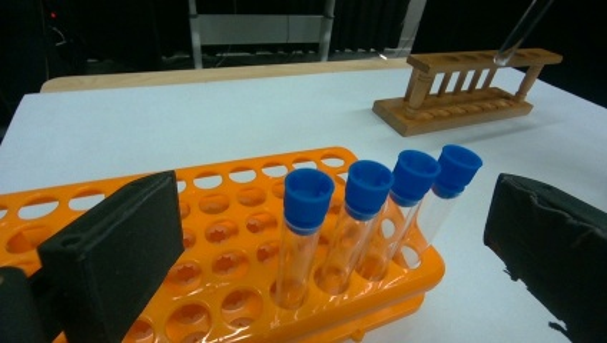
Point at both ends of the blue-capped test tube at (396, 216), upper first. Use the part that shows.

(425, 153) and (367, 278)

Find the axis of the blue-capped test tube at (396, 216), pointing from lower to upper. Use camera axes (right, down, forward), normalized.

x=0.11, y=-0.75, z=-0.66

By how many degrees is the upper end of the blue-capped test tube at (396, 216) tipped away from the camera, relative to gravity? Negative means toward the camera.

-2

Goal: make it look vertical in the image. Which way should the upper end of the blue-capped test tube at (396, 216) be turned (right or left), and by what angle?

turn it 25° left

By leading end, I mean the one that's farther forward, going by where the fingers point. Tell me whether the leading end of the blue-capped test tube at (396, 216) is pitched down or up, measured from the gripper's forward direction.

down

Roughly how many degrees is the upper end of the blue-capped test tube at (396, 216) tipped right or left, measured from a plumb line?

1° right

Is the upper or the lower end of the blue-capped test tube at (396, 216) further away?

the lower end

